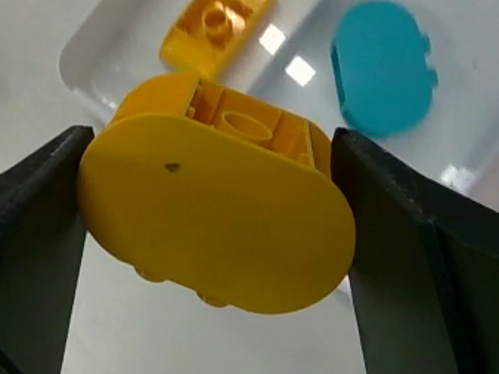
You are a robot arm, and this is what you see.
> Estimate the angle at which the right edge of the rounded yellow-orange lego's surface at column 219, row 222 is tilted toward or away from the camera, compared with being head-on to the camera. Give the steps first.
Normal (right, down, forward): x=-0.05, y=0.50, z=-0.87
Result: 7° toward the camera
